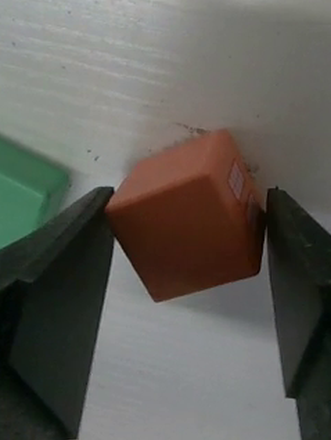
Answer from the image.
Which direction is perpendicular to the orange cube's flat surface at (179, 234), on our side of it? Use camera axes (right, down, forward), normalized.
x=-0.24, y=0.51, z=-0.83
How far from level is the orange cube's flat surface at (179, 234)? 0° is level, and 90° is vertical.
2 degrees.
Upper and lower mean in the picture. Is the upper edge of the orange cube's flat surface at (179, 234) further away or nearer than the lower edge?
Nearer.
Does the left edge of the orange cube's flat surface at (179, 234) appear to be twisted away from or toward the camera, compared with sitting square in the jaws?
Away.
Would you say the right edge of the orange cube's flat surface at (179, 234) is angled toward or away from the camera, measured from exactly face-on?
Toward.
